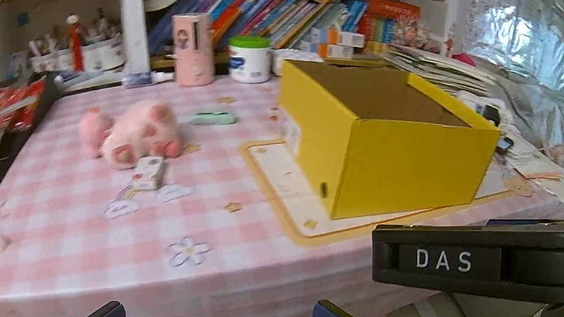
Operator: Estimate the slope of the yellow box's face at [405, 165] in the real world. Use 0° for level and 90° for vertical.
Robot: 89°
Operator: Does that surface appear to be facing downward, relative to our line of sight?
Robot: Yes
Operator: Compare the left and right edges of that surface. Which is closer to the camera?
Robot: Left
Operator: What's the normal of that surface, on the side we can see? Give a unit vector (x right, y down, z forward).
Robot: (0.28, 0.52, -0.81)
